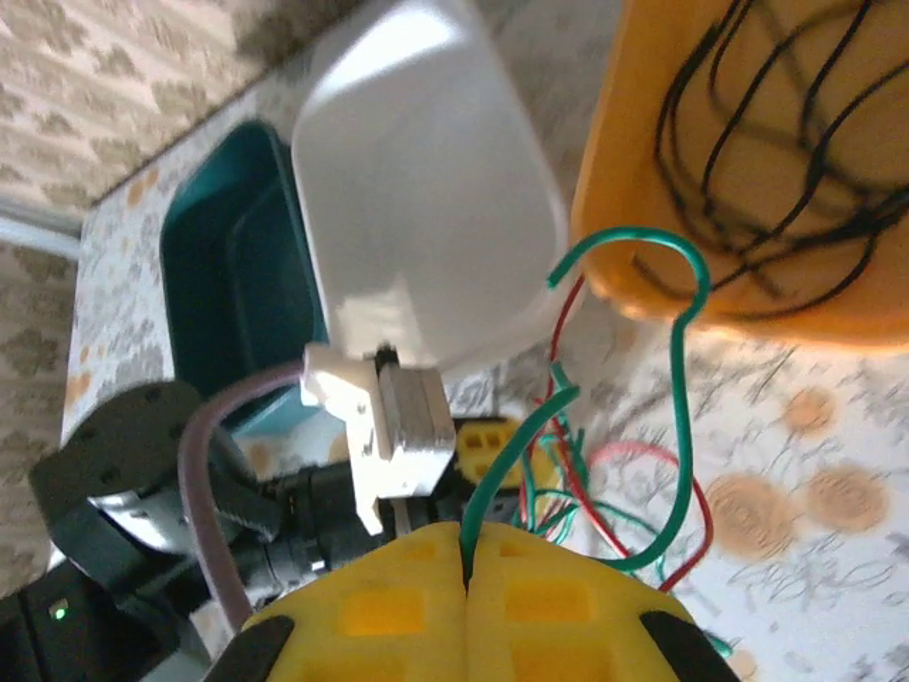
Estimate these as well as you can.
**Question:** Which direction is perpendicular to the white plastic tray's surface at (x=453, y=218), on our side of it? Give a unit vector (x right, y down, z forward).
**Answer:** x=-0.57, y=-0.16, z=-0.81

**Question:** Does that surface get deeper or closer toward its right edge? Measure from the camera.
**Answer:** closer

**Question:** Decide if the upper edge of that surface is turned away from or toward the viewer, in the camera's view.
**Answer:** away

